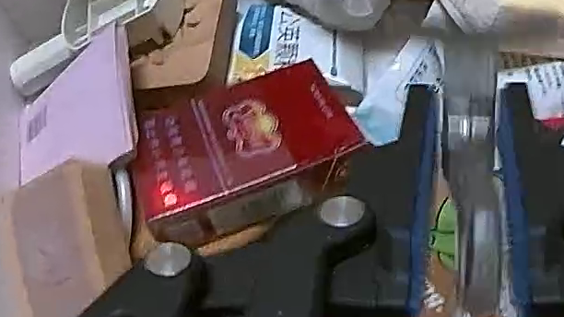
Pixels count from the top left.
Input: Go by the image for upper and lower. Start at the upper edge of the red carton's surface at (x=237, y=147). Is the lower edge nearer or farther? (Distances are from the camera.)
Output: nearer
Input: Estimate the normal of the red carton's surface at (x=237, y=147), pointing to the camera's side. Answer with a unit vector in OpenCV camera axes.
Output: [-0.16, -0.60, -0.78]
